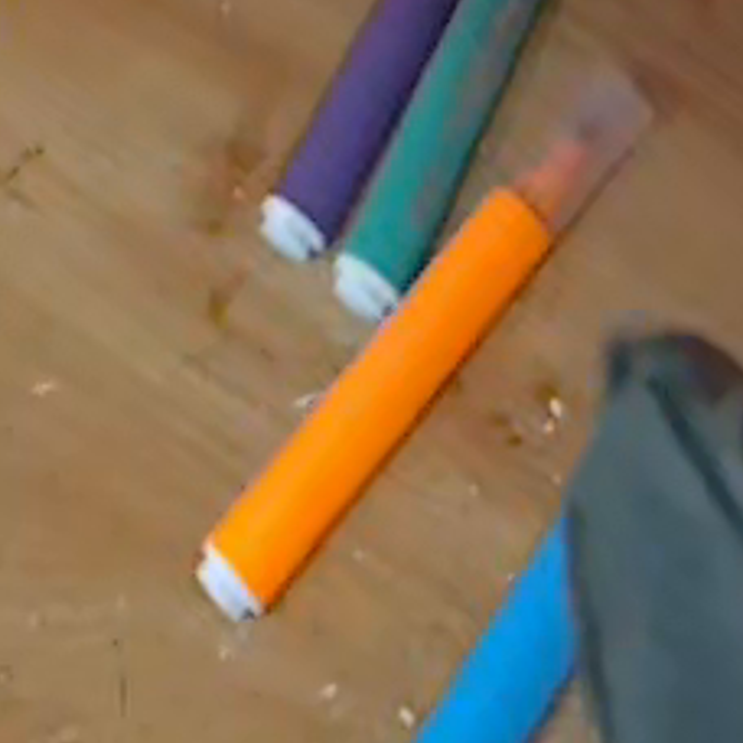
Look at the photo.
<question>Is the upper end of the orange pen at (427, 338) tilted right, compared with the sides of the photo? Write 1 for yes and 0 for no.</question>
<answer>1</answer>
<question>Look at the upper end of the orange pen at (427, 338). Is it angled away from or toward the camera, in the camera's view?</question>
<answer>away from the camera</answer>
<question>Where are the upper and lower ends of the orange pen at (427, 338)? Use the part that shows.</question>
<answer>(634, 86) and (212, 599)</answer>
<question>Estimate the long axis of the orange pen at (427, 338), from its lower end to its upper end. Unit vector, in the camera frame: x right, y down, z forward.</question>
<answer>[0.68, -0.71, 0.18]</answer>
